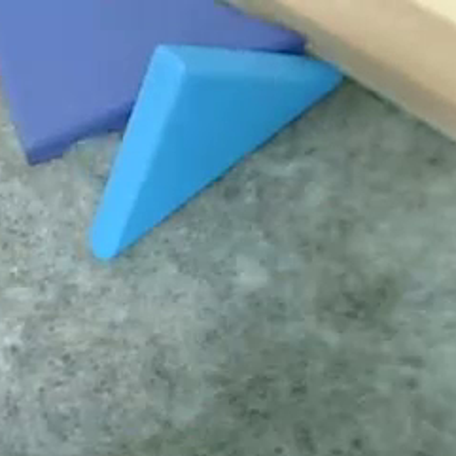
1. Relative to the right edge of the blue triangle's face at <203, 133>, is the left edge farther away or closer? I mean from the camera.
Closer
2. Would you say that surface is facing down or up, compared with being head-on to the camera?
Down
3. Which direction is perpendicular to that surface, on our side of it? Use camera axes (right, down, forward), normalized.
x=0.57, y=0.61, z=-0.55
